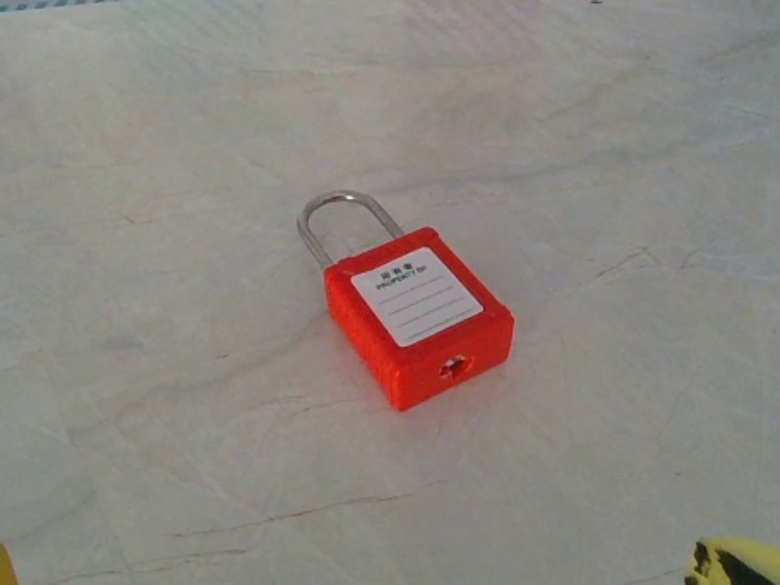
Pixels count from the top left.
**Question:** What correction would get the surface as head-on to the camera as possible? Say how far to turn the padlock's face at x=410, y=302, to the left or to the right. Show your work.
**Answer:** Normal (right, down, forward): (-0.04, -0.65, -0.76)
Result: turn it 1° to the right

